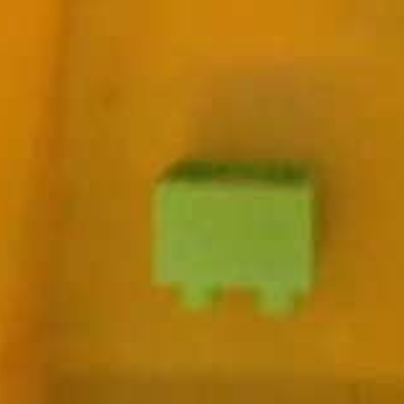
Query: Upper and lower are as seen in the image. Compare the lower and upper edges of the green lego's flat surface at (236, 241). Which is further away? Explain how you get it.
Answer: Normal (right, down, forward): x=-0.14, y=0.12, z=-0.98
Result: Lower.
